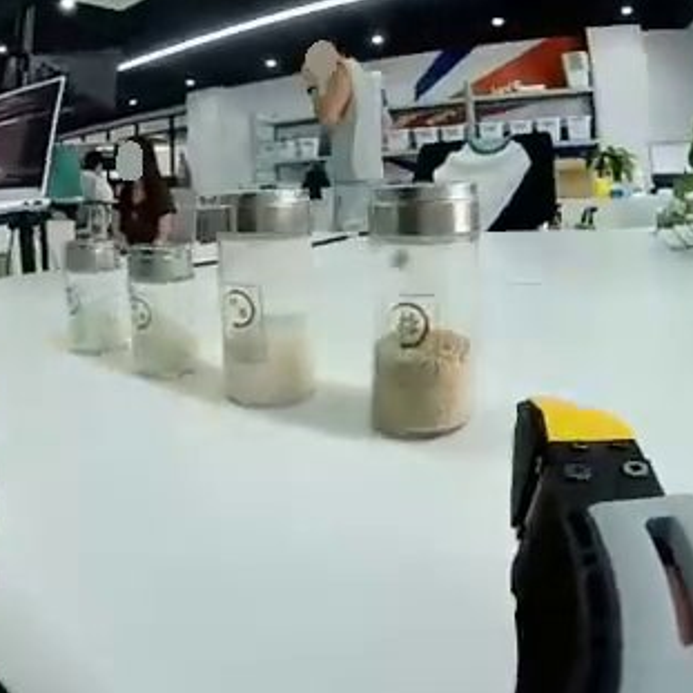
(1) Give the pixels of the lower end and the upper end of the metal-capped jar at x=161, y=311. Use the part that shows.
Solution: x=165, y=378 and x=159, y=244
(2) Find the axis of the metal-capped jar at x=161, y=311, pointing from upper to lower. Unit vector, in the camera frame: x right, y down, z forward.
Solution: (-0.02, 0.95, 0.32)
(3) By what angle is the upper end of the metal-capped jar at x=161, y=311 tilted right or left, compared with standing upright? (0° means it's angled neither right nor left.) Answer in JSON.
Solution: {"direction": "right", "degrees": 2}
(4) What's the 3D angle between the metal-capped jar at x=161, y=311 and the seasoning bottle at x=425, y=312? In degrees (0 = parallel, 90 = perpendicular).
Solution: 2 degrees
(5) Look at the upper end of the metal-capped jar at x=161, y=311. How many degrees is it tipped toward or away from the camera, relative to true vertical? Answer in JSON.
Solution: {"direction": "none", "degrees": 0}
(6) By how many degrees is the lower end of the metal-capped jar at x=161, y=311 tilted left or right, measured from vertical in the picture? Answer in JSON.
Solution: {"direction": "right", "degrees": 2}
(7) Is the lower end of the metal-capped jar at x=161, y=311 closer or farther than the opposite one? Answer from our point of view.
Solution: Farther
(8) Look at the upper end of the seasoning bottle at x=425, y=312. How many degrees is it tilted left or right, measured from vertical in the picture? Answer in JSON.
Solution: {"direction": "right", "degrees": 1}
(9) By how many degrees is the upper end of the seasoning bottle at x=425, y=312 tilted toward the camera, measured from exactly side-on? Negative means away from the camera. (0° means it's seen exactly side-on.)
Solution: 16
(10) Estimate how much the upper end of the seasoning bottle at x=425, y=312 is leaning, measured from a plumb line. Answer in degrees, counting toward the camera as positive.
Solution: 0
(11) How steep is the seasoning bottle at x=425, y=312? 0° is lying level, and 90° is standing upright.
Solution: 89 degrees
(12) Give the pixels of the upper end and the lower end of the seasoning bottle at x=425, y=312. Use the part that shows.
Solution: x=423, y=185 and x=418, y=438
